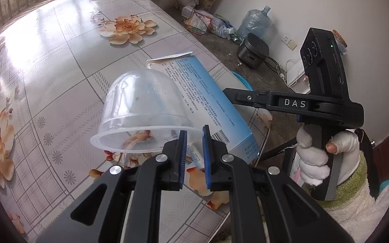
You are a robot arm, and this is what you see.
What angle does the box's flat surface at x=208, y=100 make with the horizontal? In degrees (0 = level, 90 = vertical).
4°
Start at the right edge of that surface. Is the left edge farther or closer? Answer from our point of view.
closer
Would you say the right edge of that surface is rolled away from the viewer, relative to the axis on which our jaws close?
yes
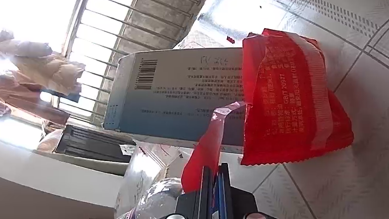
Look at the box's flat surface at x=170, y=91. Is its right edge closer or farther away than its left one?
closer
